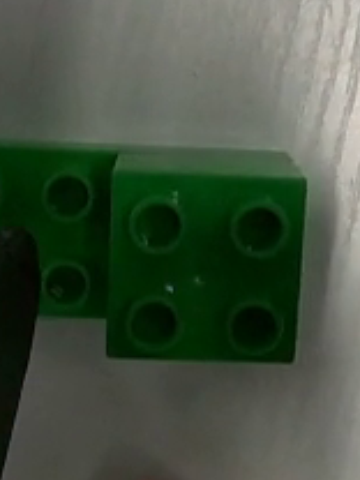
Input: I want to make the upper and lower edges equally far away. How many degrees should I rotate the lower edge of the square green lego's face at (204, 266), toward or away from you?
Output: Turn it 14 degrees toward me
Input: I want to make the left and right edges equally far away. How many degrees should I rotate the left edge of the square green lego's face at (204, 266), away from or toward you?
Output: Turn it 1 degree toward me
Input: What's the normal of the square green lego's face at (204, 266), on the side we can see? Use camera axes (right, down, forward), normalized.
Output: [-0.04, 0.22, -0.97]
